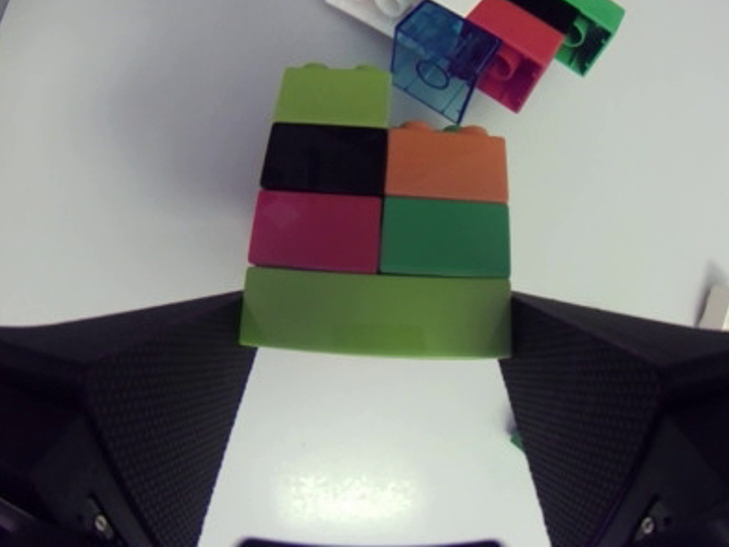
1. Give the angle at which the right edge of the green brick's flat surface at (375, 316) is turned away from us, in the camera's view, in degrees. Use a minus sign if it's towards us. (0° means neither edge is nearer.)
1
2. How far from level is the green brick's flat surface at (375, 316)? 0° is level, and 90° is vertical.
15 deg
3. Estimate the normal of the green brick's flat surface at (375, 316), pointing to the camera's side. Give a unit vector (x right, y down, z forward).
(0.00, -0.15, -0.99)
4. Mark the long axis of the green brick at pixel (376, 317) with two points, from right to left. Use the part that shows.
(511, 322) and (242, 304)
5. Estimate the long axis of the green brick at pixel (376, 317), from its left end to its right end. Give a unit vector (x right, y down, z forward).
(1.00, 0.07, -0.01)
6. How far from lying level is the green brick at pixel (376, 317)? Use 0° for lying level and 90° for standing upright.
9 deg
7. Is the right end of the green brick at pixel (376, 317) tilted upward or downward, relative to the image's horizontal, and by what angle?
4 deg downward
